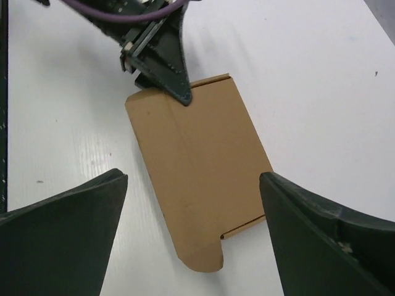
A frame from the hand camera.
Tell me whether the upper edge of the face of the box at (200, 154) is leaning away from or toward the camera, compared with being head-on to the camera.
Away from the camera

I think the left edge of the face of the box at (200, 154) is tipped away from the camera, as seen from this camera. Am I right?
Nope

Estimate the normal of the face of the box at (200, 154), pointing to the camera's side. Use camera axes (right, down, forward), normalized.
[0.20, -0.25, -0.95]

